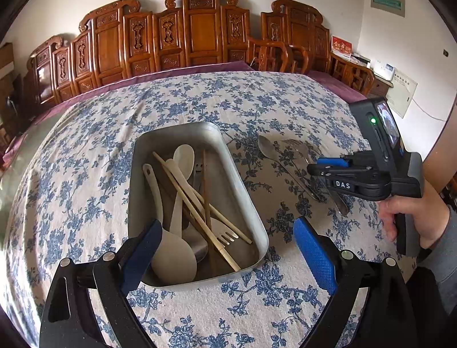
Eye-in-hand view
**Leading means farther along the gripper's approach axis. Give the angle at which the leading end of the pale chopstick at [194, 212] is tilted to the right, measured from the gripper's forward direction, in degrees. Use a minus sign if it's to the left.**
-39

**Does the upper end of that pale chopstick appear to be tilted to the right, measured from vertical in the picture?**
No.

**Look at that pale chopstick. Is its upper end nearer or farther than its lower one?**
Farther.

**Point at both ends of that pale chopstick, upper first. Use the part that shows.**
[155, 150] and [238, 271]

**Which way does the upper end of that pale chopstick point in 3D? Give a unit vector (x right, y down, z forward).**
[-0.59, -0.58, 0.57]

